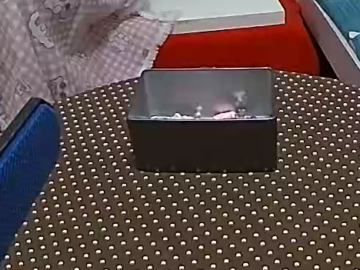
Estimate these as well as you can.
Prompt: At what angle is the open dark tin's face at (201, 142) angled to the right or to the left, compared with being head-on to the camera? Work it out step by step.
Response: Normal (right, down, forward): [-0.12, 0.63, -0.77]
Result: 6 deg left

